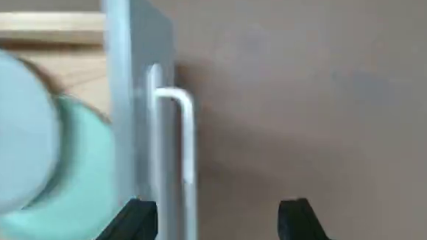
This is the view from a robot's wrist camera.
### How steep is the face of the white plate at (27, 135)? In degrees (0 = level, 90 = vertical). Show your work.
Normal (right, down, forward): [-0.01, 0.12, -0.99]
Up: [-0.09, 0.14, -0.99]
Result: 5 degrees

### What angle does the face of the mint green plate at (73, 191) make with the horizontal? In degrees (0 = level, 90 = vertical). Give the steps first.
Normal (right, down, forward): [-0.07, 0.13, -0.99]
Up: [-0.09, 0.14, -0.99]
Result: 1 degree

